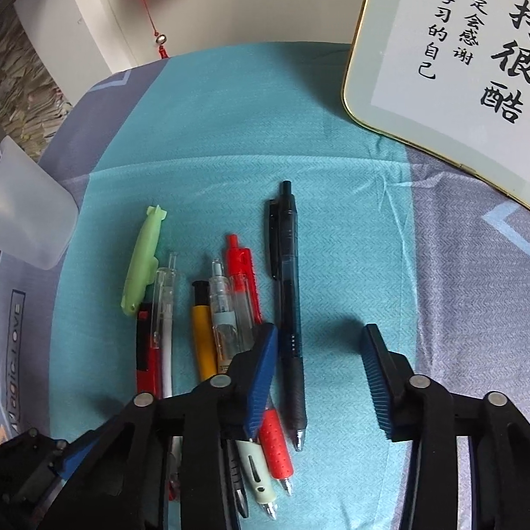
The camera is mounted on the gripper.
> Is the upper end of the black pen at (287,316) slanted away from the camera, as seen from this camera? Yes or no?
yes
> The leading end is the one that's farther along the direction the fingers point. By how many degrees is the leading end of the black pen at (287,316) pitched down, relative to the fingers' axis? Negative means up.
-56
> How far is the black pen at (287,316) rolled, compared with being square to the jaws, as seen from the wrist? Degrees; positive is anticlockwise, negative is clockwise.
7
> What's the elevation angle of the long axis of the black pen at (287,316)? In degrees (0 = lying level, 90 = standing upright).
1°
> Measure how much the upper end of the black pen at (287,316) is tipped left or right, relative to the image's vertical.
left by 4°
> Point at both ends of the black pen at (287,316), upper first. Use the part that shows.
(280,180) and (300,450)
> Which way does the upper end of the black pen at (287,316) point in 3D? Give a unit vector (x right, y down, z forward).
[-0.03, -0.94, 0.33]
